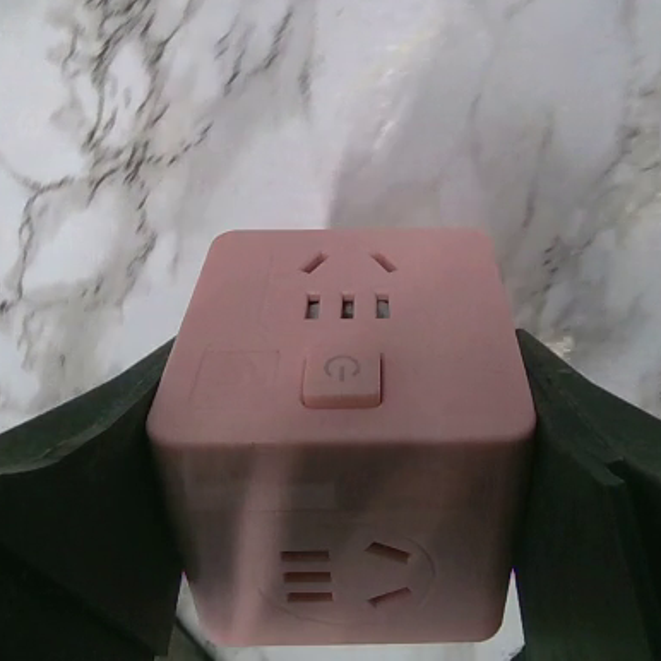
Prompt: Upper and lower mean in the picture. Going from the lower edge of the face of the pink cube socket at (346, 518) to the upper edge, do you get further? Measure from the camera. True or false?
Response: False

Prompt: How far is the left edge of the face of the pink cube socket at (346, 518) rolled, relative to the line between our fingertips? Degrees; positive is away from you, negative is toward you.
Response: -1

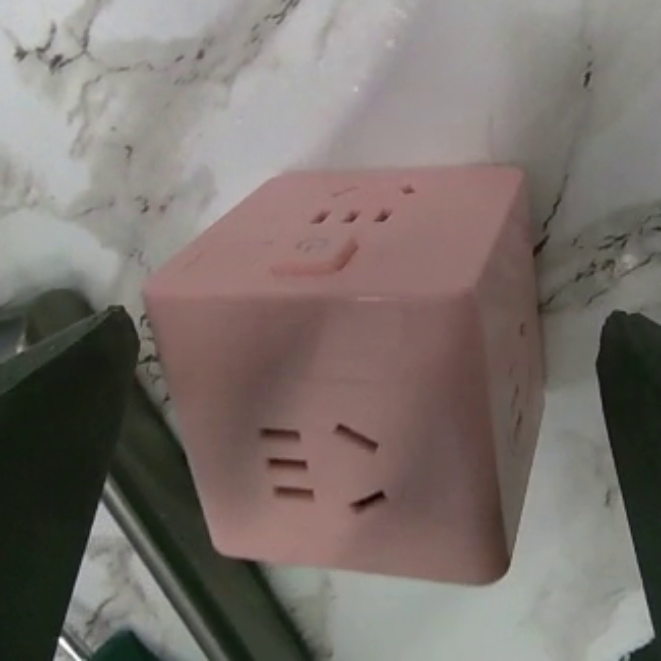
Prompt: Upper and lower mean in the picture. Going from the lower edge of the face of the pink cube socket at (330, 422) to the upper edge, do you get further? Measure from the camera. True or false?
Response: False

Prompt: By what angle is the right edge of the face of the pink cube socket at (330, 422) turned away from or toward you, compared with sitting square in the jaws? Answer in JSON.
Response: {"direction": "toward", "degrees": 16}

